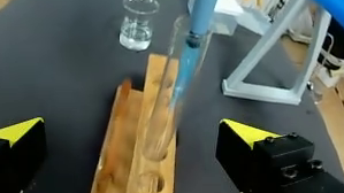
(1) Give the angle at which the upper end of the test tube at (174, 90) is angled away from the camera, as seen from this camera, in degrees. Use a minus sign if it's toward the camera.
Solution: -46
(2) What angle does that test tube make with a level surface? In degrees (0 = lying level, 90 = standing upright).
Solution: 87 degrees
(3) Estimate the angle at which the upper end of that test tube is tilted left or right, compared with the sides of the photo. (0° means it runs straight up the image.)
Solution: 17 degrees right
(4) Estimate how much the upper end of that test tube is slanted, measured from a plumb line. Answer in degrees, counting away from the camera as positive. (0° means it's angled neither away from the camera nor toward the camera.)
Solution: 2
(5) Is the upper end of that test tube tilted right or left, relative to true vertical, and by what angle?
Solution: 2 degrees left
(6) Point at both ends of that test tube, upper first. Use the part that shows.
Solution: (194, 18) and (150, 160)
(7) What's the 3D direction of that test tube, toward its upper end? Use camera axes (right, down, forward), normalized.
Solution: [0.21, -0.70, -0.68]
